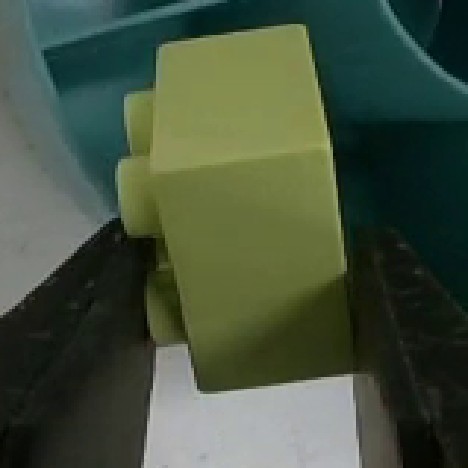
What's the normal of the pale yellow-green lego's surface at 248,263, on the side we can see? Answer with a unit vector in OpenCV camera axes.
x=0.02, y=0.48, z=-0.87
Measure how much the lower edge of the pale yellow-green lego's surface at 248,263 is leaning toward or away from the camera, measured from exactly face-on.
Away from the camera by 30°.
